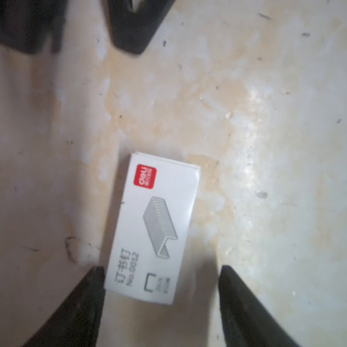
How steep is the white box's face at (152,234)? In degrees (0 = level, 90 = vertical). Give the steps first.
Normal (right, down, forward): (0.05, 0.10, -0.99)
Up: (0.07, 0.08, -0.99)
Result: 2 deg
